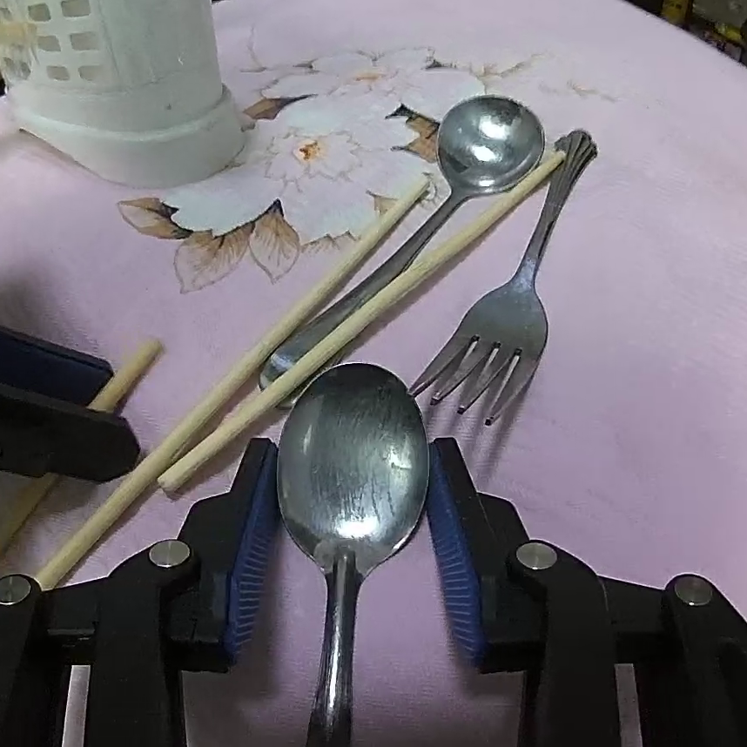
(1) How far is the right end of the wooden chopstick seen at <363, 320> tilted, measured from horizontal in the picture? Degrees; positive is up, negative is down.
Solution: 39
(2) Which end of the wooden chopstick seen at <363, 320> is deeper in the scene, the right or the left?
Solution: the right end
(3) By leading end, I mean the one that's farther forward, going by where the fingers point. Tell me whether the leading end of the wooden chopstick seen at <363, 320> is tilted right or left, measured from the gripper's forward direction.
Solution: right
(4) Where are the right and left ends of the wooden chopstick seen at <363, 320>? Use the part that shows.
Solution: <564, 154> and <160, 485>
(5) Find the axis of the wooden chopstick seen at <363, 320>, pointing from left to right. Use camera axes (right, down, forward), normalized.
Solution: (0.66, -0.59, 0.46)
